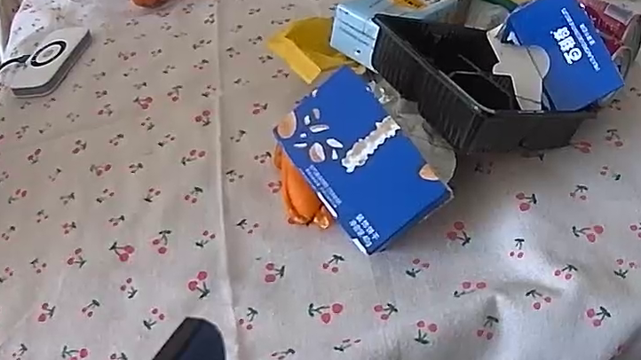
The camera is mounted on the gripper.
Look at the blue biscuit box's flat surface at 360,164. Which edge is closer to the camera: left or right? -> the right edge
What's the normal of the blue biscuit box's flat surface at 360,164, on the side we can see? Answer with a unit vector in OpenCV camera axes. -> [-0.33, -0.02, -0.94]
